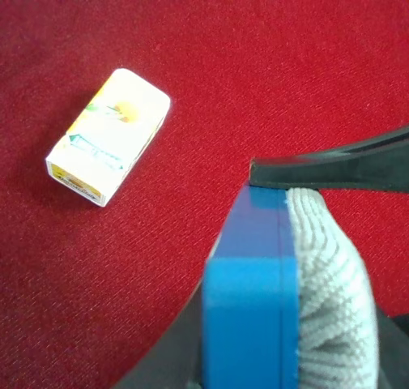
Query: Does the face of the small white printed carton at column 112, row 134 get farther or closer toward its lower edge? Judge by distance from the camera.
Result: closer
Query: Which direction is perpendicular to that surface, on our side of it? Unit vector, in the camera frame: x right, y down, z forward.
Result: (0.24, -0.23, -0.94)
